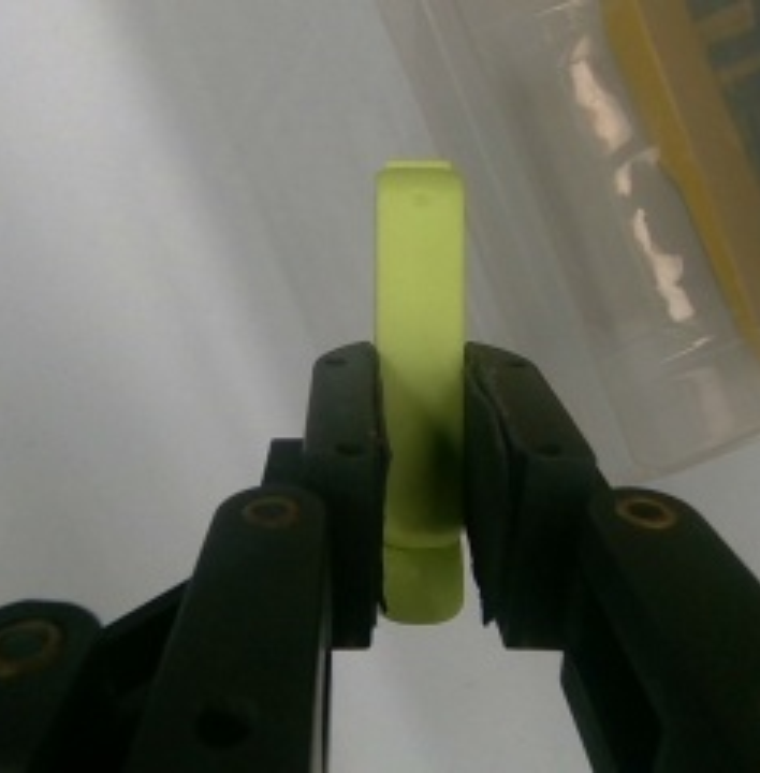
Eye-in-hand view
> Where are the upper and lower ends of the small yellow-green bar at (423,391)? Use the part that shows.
(423,161) and (422,623)
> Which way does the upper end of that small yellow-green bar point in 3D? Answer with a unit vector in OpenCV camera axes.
x=-0.01, y=-0.99, z=-0.15
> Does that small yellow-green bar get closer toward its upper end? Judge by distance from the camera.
Yes.
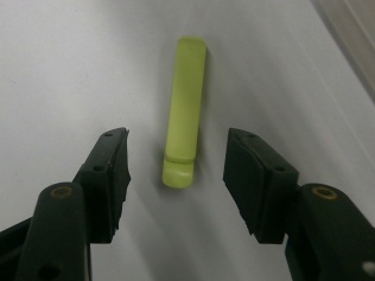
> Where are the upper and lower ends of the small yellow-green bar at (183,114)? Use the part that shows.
(192,37) and (175,187)
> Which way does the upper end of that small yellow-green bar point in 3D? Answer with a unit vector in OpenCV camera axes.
x=0.11, y=-0.99, z=0.08
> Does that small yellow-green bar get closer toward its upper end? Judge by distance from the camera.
No.
